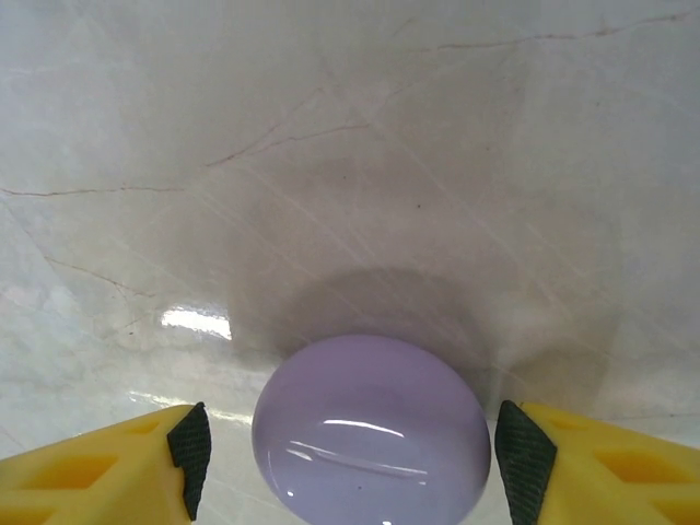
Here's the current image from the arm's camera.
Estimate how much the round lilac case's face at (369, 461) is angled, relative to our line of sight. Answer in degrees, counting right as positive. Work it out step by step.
Normal (right, down, forward): (-0.17, 0.35, -0.92)
Result: -11
